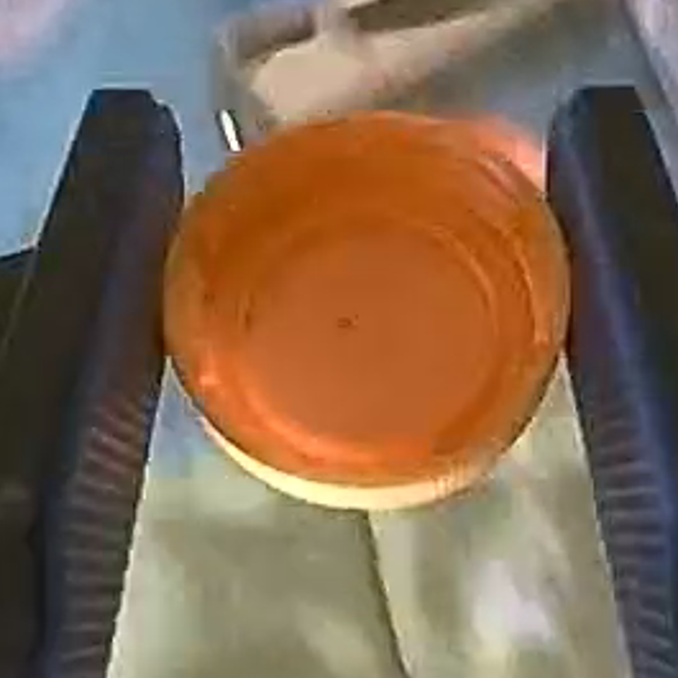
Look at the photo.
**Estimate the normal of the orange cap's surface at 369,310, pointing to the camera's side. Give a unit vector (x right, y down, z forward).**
(0.07, -0.13, -0.99)

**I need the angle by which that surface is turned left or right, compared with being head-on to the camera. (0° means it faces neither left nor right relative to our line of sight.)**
right by 5 deg

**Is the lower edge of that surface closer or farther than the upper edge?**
closer

